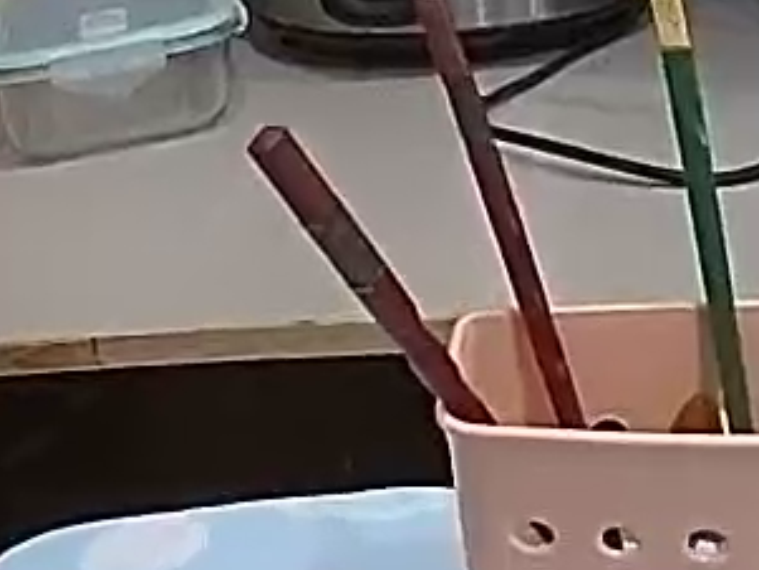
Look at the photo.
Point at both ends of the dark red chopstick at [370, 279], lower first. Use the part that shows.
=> [480, 430] and [260, 128]
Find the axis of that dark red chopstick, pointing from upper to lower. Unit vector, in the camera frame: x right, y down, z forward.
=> x=0.49, y=0.68, z=0.54
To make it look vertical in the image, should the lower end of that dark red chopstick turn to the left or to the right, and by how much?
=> turn it left by 36°
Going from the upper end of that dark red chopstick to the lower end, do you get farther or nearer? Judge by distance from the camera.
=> farther
